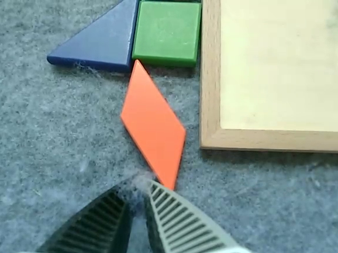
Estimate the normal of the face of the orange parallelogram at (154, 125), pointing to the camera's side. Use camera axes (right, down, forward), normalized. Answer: x=0.03, y=-0.21, z=-0.98
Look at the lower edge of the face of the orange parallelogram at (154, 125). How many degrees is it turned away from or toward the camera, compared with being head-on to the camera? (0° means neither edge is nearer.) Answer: 12° toward the camera
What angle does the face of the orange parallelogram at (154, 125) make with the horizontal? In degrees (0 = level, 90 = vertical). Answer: 3°
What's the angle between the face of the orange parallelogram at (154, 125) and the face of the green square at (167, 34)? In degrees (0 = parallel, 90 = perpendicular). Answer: 1°
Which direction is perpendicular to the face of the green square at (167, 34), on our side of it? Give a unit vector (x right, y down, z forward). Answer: x=0.02, y=-0.22, z=-0.98
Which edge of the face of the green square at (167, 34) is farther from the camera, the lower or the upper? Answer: the upper edge
